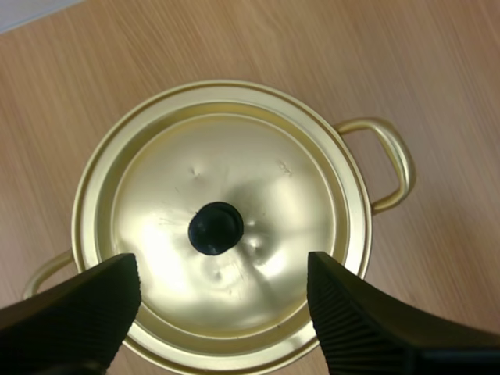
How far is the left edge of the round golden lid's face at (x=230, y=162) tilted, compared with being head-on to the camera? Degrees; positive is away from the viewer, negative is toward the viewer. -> 7
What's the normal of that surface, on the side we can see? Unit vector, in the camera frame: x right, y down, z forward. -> [-0.06, -0.05, -1.00]
